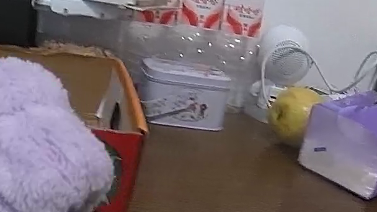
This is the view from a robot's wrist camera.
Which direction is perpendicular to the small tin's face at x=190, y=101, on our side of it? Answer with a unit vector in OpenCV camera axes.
[0.30, 0.26, -0.92]
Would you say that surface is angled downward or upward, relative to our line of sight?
down
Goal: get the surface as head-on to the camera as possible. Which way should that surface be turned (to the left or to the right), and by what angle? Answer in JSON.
{"turn": "left", "degrees": 19}
